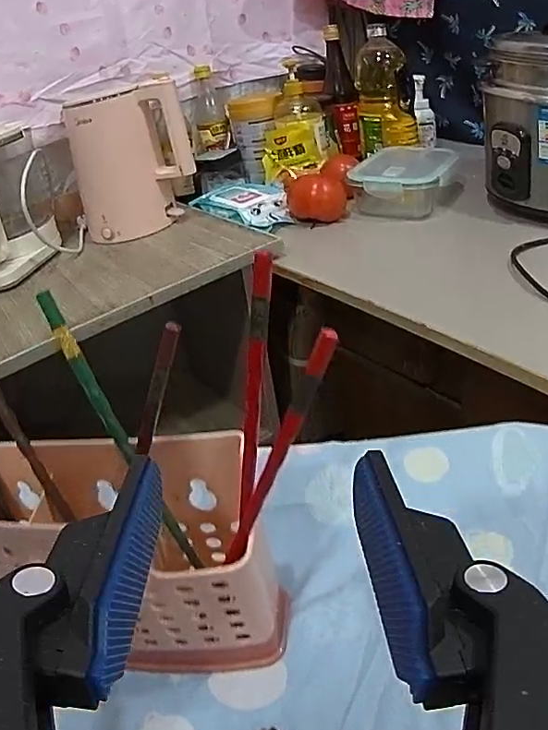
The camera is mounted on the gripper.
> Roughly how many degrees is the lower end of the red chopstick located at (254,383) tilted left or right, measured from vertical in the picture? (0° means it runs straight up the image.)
4 degrees left
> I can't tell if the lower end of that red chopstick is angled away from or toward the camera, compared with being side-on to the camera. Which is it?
away from the camera
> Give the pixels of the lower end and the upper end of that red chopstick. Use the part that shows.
(244,516) and (264,250)
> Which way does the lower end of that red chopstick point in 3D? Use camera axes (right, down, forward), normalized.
[-0.08, 0.94, 0.34]
